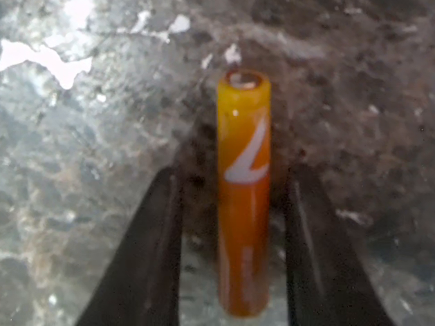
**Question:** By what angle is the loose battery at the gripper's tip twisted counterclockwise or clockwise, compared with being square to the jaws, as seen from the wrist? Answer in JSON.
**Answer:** {"direction": "none", "degrees": 0}

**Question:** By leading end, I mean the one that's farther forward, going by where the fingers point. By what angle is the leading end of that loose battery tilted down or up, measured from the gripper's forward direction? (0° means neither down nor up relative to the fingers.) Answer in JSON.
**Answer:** {"direction": "up", "degrees": 72}

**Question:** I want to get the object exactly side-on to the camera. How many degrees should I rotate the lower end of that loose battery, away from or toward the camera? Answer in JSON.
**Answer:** {"turn": "toward", "degrees": 38}

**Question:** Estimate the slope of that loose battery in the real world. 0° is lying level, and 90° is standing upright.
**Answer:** 3 degrees

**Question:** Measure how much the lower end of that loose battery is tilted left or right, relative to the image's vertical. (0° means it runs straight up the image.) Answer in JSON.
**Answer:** {"direction": "none", "degrees": 0}

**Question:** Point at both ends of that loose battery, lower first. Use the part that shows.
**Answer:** (244, 316) and (245, 70)

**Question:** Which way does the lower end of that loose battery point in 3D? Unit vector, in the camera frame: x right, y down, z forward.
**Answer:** x=0.01, y=0.82, z=0.57

